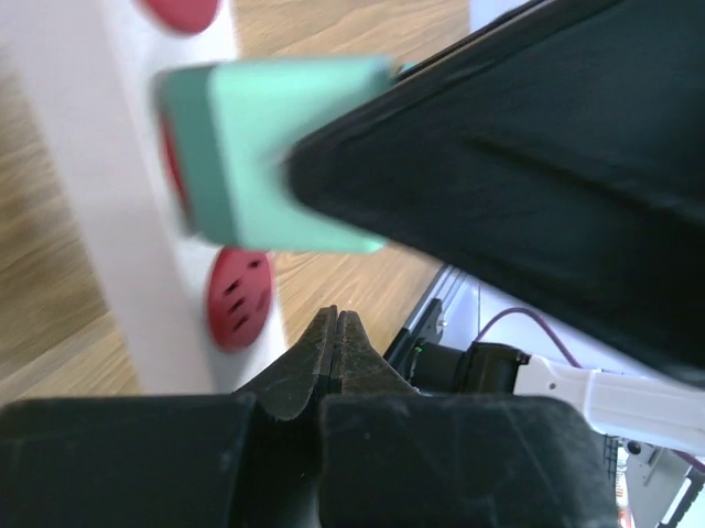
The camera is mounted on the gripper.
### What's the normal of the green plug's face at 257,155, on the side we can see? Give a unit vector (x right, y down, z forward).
(-0.26, 0.45, -0.85)

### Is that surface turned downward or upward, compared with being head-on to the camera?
Down.

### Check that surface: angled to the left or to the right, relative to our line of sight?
Left.

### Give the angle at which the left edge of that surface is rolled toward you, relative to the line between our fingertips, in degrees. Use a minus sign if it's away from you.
-15

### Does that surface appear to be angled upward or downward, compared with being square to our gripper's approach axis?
Up.

